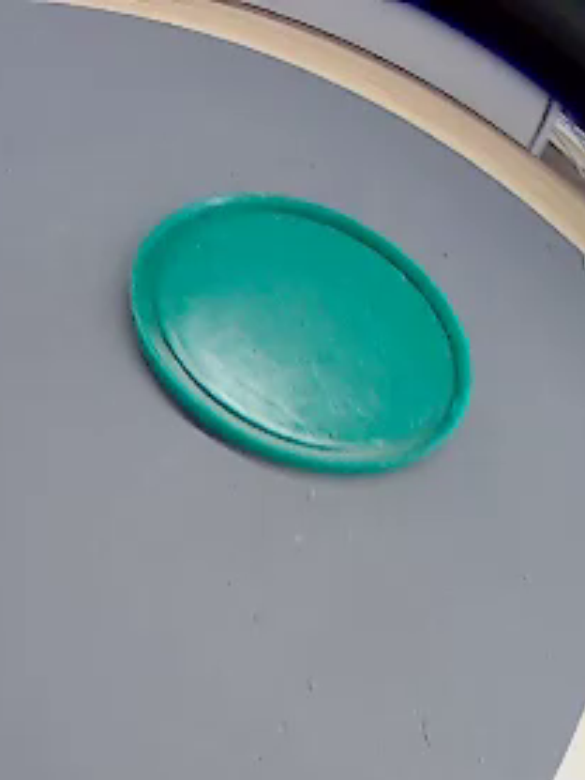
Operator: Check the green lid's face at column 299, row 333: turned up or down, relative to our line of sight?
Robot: Up.
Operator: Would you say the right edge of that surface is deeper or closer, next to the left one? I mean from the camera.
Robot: Deeper.
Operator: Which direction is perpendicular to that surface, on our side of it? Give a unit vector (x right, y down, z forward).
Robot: (0.23, -0.48, -0.85)
